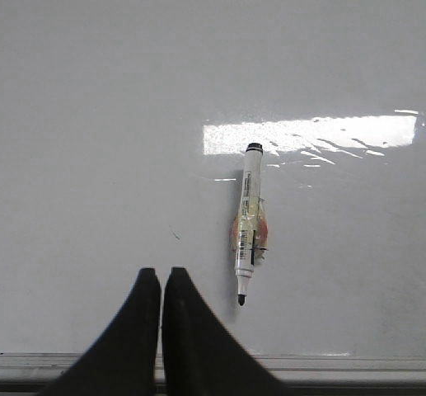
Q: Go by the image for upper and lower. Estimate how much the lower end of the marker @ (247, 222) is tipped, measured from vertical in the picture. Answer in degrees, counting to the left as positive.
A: 4
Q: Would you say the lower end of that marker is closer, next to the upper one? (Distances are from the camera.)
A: yes
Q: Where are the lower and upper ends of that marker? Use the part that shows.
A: (242, 305) and (253, 142)
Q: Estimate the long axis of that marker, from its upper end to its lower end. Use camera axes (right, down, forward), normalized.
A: (-0.10, 0.94, -0.33)
